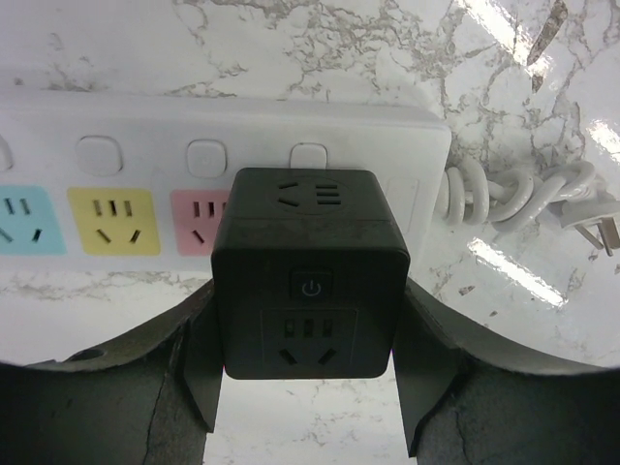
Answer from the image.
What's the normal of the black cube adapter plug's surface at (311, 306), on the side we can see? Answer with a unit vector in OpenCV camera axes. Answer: (0.04, 0.52, -0.86)
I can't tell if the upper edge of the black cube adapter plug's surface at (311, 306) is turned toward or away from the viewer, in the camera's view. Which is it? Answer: Toward.
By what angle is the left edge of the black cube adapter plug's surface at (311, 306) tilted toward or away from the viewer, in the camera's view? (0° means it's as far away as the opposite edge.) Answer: Toward by 3°.
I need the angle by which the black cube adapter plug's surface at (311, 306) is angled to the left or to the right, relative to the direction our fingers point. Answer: Right by 3°.
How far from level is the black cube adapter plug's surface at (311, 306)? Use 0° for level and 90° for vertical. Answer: 2°.
